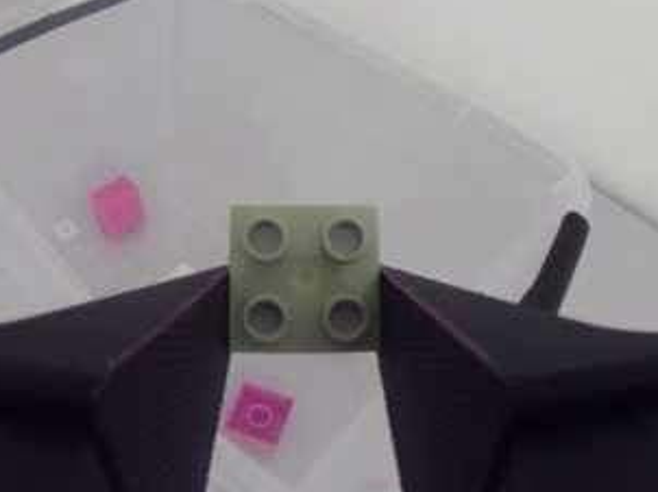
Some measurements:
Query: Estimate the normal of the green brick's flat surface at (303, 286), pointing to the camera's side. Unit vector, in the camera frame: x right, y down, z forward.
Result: [0.07, -0.11, -0.99]
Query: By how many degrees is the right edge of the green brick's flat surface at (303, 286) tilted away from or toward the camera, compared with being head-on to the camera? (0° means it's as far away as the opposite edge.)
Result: away by 1 degree
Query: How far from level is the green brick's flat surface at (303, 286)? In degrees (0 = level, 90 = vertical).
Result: 30 degrees
